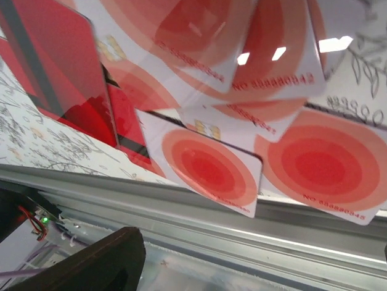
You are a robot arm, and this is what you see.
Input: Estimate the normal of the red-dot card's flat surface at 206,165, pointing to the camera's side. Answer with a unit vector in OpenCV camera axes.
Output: (-0.55, 0.66, -0.51)
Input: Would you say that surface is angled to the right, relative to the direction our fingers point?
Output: No
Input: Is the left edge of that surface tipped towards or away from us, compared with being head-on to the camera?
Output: Away from us
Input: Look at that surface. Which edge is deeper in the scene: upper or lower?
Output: The lower edge
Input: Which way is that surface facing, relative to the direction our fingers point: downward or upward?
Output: Downward
